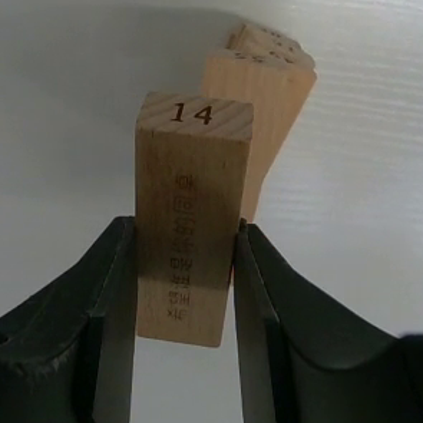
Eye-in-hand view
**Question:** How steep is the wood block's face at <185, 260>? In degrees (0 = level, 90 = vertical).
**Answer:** 14°

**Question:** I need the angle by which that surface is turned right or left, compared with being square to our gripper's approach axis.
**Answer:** 4° left

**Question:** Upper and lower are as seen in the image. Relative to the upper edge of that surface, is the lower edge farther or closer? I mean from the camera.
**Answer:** Farther

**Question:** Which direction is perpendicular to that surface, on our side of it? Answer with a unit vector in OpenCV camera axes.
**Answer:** [-0.03, 0.65, -0.76]

